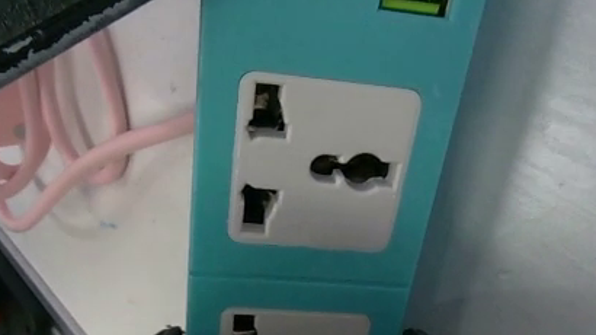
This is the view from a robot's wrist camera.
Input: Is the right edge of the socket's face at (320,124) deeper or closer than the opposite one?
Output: deeper
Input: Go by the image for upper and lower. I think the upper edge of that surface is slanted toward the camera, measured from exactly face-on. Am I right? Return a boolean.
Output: true
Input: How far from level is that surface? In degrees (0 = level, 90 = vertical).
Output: 51 degrees
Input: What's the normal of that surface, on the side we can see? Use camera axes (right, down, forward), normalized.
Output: [0.12, 0.30, -0.95]
